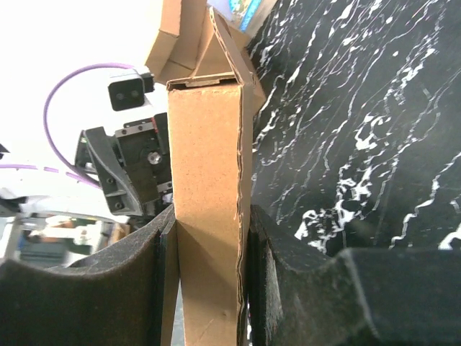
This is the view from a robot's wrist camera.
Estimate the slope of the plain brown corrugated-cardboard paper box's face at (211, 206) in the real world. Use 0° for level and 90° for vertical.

56 degrees

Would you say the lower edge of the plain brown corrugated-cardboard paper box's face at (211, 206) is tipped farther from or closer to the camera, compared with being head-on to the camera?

farther

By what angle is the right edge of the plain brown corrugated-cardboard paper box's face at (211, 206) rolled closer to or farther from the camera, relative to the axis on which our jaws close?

13 degrees closer

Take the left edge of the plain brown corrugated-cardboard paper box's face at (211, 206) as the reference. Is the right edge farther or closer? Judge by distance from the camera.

closer

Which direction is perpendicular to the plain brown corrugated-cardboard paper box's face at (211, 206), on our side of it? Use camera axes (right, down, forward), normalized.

[-0.20, 0.30, -0.93]

